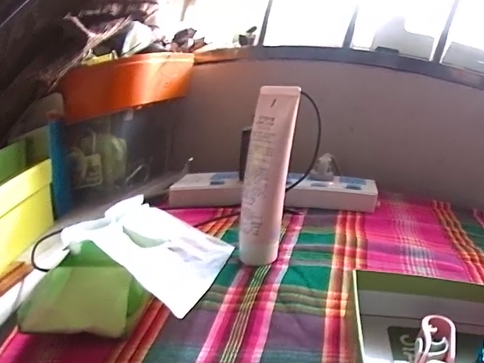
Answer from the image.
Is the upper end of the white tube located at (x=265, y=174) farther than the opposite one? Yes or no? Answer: no
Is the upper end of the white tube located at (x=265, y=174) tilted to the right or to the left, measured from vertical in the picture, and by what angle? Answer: 8 degrees right
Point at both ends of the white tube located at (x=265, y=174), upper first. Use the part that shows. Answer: (x=281, y=85) and (x=256, y=265)
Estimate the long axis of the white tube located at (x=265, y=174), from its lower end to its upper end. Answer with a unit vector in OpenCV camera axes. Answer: x=0.05, y=-0.98, z=-0.18
